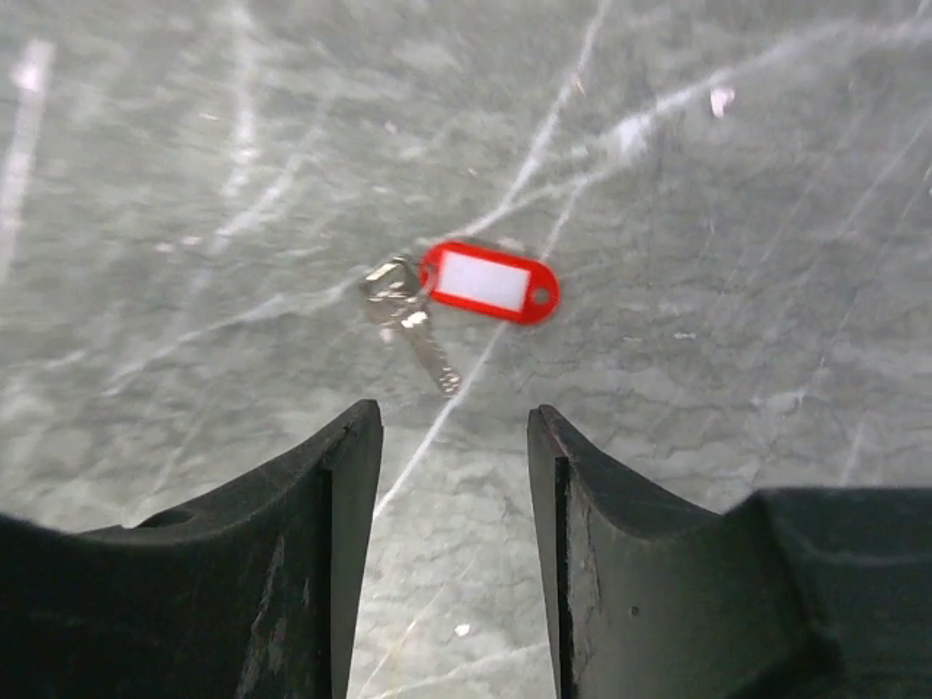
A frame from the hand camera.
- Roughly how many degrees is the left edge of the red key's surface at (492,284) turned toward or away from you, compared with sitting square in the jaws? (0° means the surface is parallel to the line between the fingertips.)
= 4 degrees away.
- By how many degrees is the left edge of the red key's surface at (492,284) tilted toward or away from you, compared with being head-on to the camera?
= 3 degrees away.
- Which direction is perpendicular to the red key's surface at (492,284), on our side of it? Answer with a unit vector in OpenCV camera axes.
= (-0.10, 0.09, -0.99)
